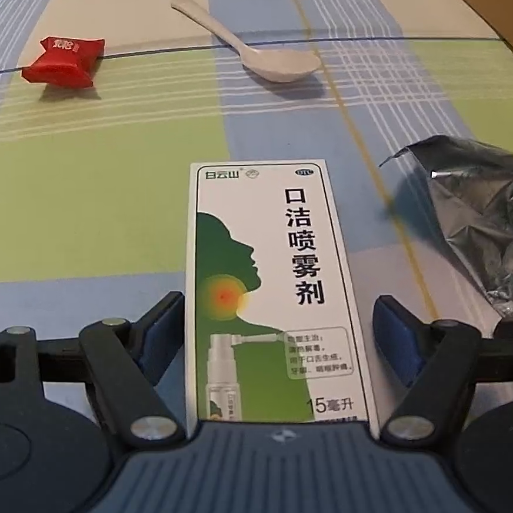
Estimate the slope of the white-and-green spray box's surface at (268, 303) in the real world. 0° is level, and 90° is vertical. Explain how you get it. Normal (right, down, forward): x=-0.03, y=-0.52, z=-0.85
Up: x=0.02, y=-0.49, z=-0.87
Result: 4°
